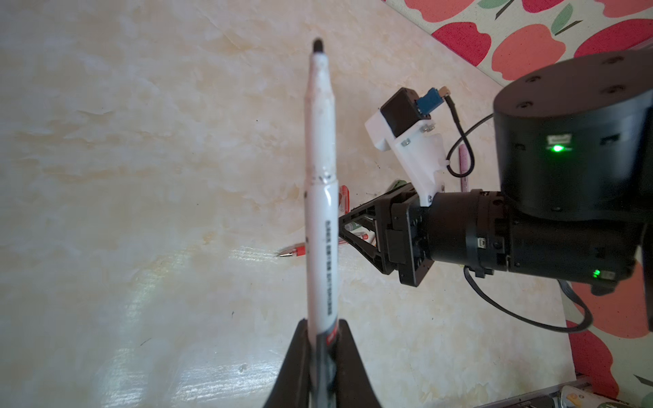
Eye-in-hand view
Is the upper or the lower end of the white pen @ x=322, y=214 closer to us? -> upper
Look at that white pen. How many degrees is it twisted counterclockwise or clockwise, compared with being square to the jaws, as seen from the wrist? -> 1° CCW
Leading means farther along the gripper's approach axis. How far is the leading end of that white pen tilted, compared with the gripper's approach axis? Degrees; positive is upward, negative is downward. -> 74
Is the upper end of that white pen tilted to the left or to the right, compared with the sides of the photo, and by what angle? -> 1° left
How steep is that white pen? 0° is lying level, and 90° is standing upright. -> 21°
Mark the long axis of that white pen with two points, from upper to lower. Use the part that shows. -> x=319, y=38 and x=324, y=407
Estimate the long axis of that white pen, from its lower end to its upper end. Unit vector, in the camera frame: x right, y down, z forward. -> (-0.01, -0.98, -0.20)
